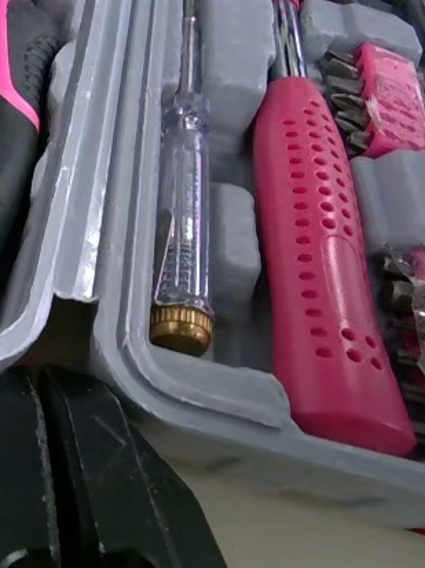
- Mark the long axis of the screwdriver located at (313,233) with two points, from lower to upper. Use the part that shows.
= (348,455) and (275,0)
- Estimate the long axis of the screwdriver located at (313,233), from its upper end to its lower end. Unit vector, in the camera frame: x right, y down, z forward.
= [0.03, 0.78, -0.62]
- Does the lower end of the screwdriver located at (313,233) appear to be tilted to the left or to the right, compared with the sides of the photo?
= to the right
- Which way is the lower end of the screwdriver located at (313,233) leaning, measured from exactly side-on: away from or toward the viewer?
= toward the viewer
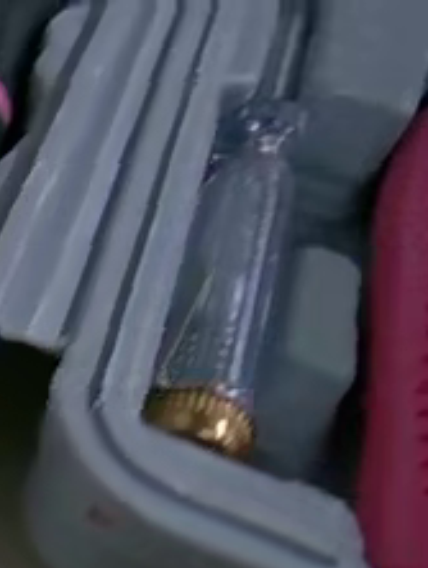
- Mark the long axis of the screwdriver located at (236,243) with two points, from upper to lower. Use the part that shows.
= (291,0) and (189,451)
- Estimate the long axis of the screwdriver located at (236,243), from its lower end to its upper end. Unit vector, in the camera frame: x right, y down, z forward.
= [0.10, -0.58, 0.81]
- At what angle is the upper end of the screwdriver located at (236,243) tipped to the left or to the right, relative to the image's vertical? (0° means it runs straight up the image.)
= 13 deg to the right
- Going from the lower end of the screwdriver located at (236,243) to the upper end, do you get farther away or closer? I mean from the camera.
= farther away
